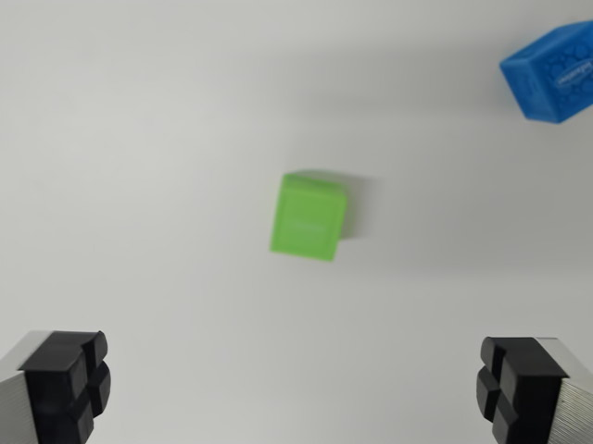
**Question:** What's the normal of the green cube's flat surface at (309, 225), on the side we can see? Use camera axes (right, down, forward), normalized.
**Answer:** x=0.00, y=0.26, z=-0.96

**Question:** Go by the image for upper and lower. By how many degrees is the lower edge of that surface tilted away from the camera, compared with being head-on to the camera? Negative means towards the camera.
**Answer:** 16

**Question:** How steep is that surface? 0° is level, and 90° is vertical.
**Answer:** 2 degrees

